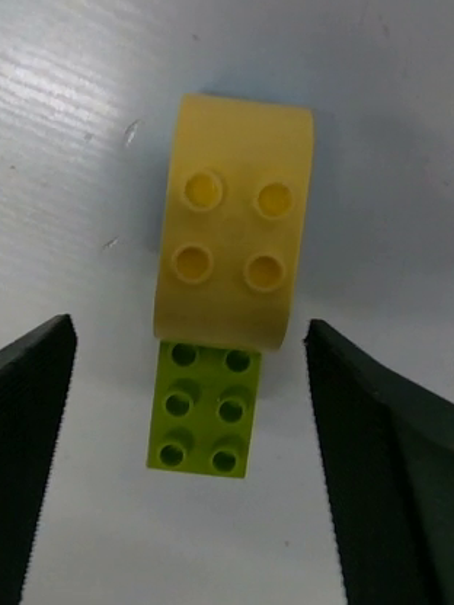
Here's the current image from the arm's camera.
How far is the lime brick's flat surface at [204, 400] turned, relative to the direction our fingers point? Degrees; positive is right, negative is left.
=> 0
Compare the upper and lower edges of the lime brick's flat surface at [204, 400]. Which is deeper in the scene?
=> Lower.
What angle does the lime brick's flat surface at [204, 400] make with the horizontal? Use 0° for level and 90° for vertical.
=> 10°.
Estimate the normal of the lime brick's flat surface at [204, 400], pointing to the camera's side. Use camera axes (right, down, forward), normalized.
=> x=0.01, y=0.39, z=-0.92
